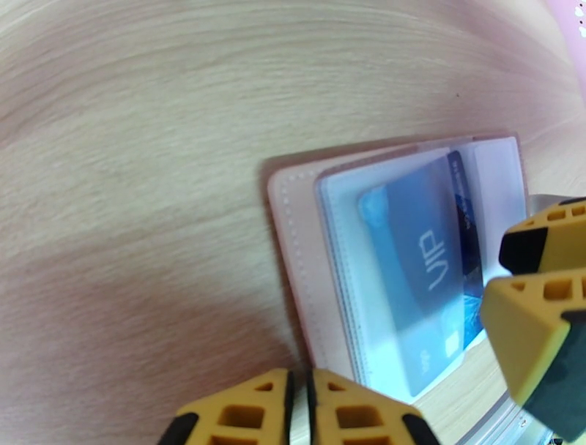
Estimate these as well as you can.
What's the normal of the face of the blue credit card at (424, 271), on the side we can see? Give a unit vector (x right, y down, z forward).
x=0.37, y=0.04, z=-0.93
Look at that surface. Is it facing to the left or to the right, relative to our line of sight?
right
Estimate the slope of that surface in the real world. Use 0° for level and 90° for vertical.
2°
